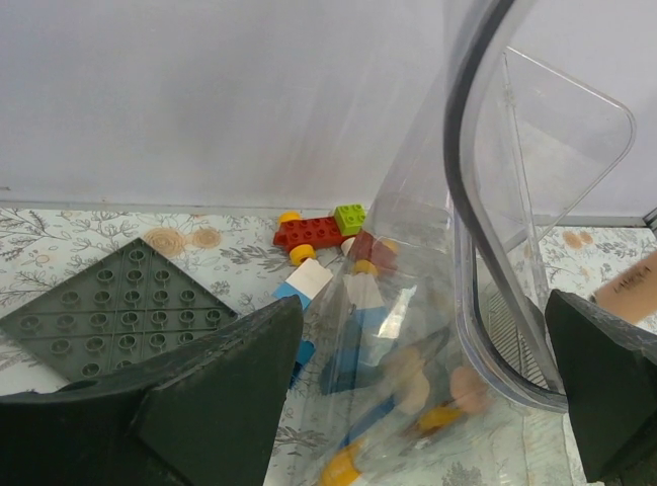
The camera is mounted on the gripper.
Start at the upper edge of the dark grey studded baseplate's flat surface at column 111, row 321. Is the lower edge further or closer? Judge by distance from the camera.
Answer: Closer
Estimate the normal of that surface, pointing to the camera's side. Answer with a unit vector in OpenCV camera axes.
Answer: (0.24, -0.58, -0.78)
